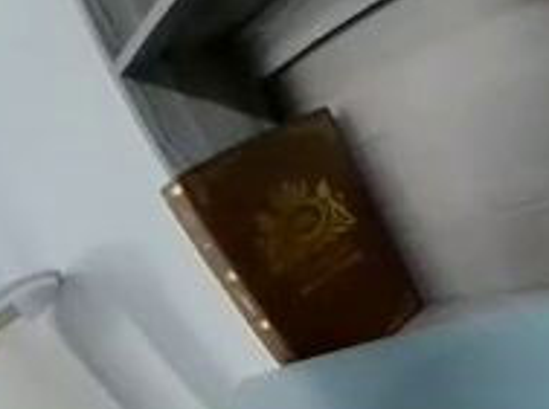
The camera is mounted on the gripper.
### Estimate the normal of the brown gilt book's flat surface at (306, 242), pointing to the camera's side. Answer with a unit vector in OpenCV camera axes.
[0.41, -0.21, -0.89]

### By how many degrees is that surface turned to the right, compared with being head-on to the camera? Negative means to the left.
28

